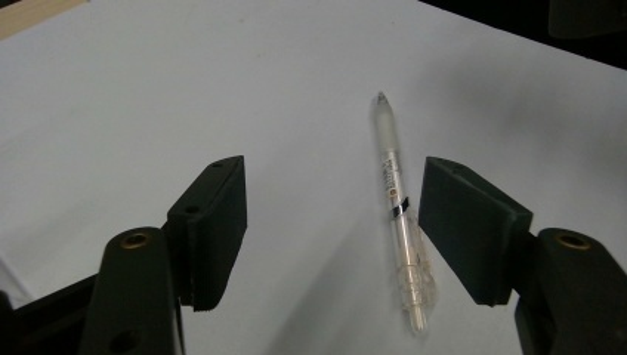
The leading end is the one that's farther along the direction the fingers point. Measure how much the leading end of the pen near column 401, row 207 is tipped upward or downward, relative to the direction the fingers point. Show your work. Ends: upper column 377, row 93; lower column 426, row 332
Axis, lower to upper (right, down, forward): x=-0.03, y=-0.83, z=0.56
Fingers: x=0.00, y=-0.30, z=0.95
Result: up by 39°
